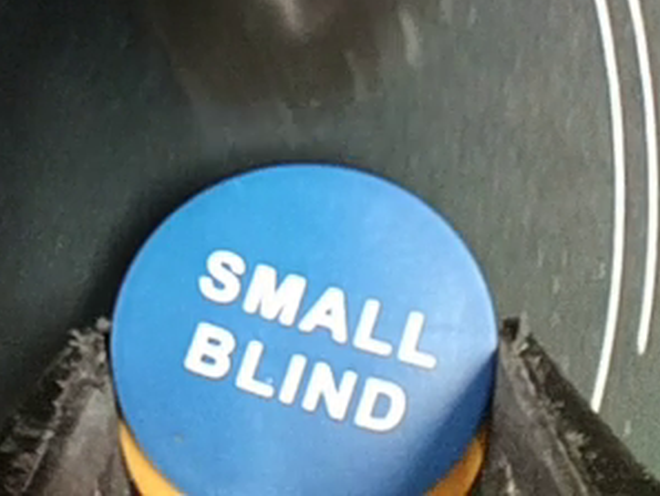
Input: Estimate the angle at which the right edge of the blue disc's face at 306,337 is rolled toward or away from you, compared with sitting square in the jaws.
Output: 0°
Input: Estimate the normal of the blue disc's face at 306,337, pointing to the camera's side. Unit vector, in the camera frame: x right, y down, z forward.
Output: (0.02, -0.09, -1.00)
